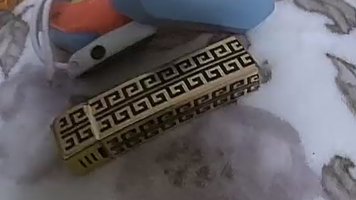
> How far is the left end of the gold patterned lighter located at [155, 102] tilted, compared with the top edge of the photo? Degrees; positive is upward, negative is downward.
-27
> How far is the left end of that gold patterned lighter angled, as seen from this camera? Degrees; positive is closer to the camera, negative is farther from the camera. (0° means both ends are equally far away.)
4
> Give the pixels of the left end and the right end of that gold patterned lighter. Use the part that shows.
[60, 154] and [254, 56]
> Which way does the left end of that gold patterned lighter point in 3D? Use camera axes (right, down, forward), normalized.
x=-0.89, y=0.44, z=-0.12
